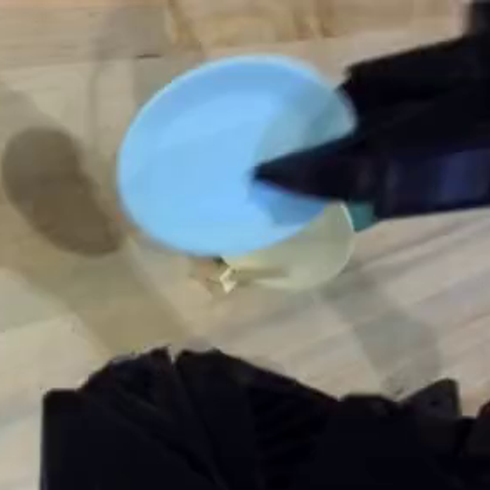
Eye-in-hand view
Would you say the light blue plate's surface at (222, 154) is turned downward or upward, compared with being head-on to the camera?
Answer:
Down
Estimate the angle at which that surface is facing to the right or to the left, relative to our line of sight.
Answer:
6° right
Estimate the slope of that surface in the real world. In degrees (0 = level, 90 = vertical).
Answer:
54°
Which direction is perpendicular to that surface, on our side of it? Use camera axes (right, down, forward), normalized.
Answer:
x=0.11, y=0.60, z=-0.79
